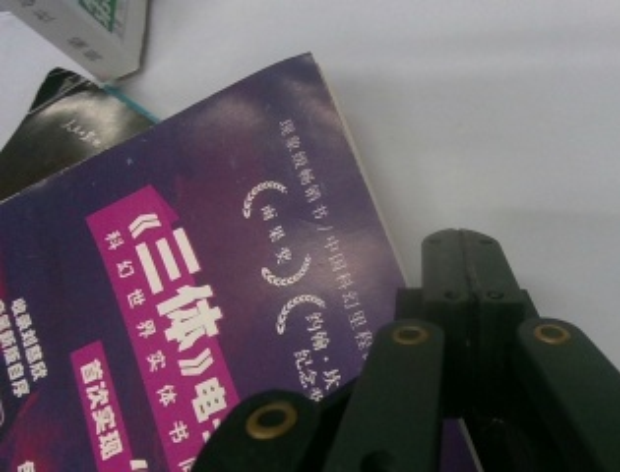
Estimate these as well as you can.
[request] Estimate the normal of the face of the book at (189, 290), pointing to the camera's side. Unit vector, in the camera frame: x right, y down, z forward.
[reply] [-0.39, -0.21, -0.90]
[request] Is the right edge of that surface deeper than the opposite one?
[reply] Nope.
